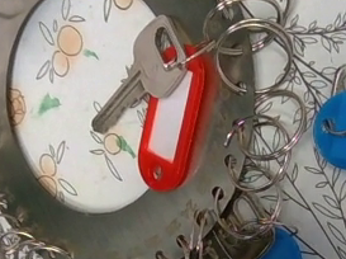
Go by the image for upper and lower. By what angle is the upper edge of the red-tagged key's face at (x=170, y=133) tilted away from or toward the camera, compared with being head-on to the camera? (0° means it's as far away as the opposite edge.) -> 0°
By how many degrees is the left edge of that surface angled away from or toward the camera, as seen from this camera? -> away from the camera by 41°
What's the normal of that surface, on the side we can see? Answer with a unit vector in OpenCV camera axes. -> x=-0.65, y=0.00, z=-0.76
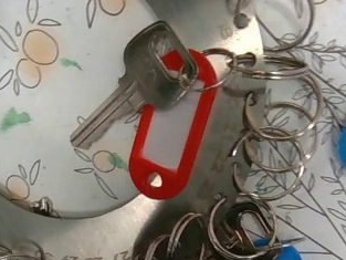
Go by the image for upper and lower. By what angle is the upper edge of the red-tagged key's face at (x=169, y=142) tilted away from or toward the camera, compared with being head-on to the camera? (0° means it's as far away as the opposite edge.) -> toward the camera by 4°
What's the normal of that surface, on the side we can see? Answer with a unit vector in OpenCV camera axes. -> x=-0.35, y=0.04, z=-0.94
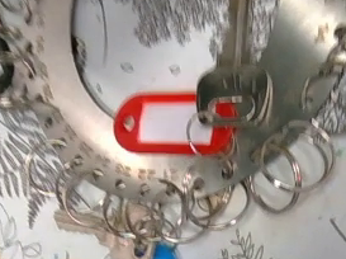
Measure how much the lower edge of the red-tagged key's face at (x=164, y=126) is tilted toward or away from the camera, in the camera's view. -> toward the camera by 10°
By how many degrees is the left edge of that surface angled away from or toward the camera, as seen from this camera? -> away from the camera by 28°
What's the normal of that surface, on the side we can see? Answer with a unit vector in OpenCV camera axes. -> x=-0.45, y=-0.15, z=-0.88
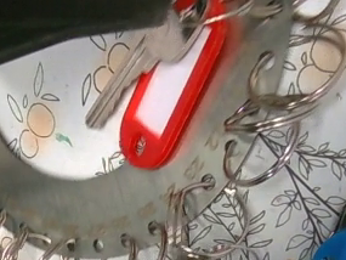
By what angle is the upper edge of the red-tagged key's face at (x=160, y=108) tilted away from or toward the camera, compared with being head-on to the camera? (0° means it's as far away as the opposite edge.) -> away from the camera by 16°
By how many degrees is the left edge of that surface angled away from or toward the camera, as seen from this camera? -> away from the camera by 30°
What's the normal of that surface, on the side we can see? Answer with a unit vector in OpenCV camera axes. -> x=-0.46, y=-0.22, z=-0.86
